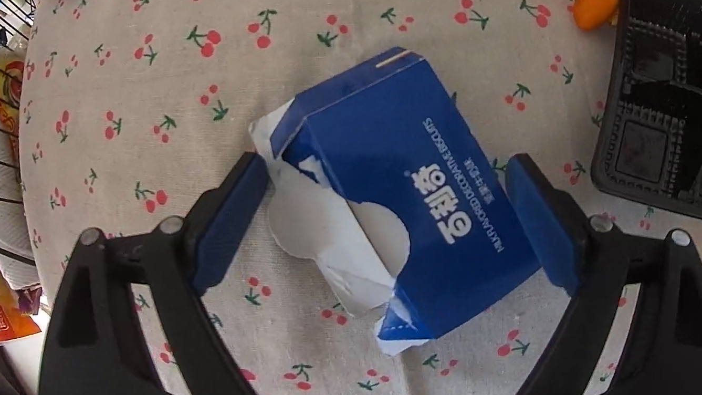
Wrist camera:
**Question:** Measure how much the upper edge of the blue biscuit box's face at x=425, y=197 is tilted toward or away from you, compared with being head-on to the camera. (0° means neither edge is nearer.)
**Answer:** toward me by 2 degrees

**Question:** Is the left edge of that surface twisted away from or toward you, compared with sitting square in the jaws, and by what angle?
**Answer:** toward me by 8 degrees

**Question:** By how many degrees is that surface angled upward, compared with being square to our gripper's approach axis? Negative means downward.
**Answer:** 35

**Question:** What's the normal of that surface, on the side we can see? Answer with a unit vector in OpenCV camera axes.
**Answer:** (0.04, 0.04, -1.00)

